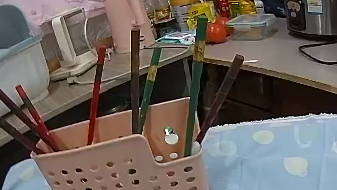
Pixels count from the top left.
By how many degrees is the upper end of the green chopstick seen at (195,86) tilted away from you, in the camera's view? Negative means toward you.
-27
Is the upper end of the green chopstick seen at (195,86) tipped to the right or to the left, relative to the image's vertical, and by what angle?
Right by 7 degrees.
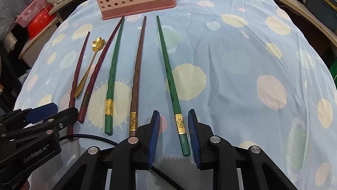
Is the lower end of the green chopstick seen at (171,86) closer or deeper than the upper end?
Closer.
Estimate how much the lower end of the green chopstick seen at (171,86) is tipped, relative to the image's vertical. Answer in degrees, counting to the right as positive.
12
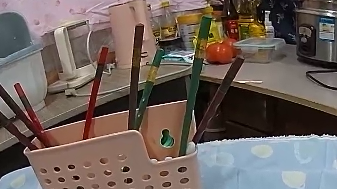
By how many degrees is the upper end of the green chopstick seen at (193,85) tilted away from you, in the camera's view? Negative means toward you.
-22
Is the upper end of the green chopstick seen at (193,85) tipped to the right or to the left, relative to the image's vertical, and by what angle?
Right by 10 degrees.
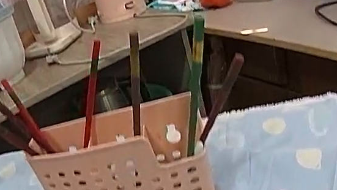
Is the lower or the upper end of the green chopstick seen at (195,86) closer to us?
Upper.
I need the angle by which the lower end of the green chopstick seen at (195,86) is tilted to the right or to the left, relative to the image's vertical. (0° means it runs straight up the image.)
Left by 4 degrees.
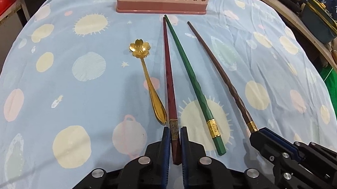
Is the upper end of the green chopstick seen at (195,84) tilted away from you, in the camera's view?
Yes.
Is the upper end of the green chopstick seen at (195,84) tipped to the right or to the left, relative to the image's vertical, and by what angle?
Left by 23 degrees.
